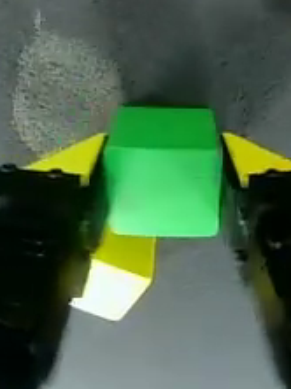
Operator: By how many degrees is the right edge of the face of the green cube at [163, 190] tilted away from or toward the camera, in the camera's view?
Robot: 3 degrees toward.
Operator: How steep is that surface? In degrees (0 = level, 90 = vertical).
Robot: 2 degrees.
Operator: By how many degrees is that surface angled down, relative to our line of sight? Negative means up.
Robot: 32
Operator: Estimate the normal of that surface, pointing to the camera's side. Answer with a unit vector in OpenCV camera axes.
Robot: x=-0.10, y=0.54, z=-0.84
